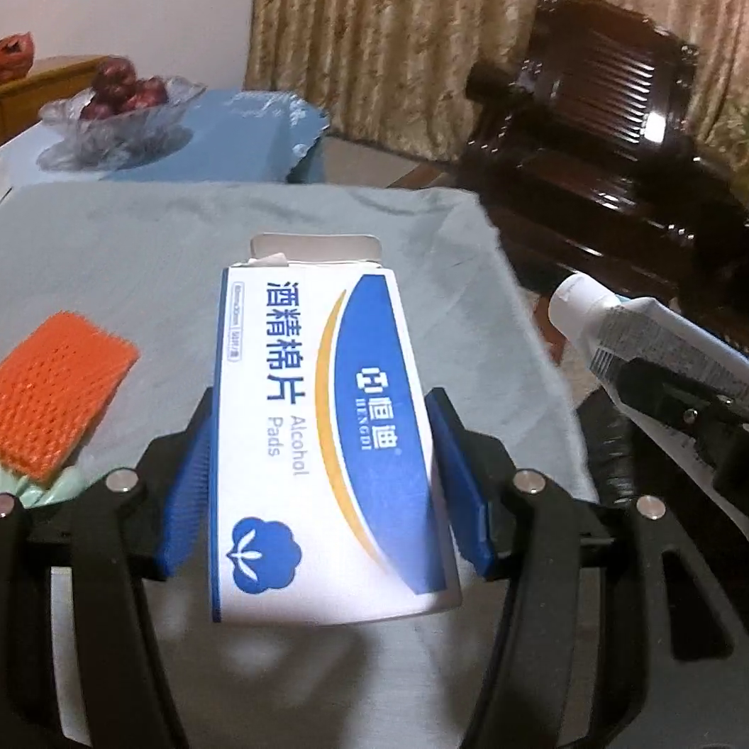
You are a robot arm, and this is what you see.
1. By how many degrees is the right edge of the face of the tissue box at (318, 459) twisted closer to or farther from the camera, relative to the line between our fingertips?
4° farther from the camera
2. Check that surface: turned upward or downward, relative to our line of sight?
upward
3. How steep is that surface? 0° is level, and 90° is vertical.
11°
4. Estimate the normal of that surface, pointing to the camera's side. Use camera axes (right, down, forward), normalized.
[0.17, -0.49, -0.86]
